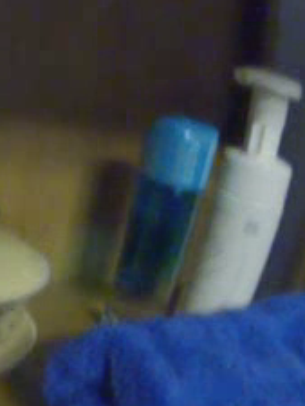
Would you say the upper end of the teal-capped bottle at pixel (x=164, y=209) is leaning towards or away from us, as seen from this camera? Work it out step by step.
Ends: upper (x=185, y=116); lower (x=137, y=301)
Axis, lower to upper (right, down, forward): (0.22, -0.91, -0.34)
Result: towards us
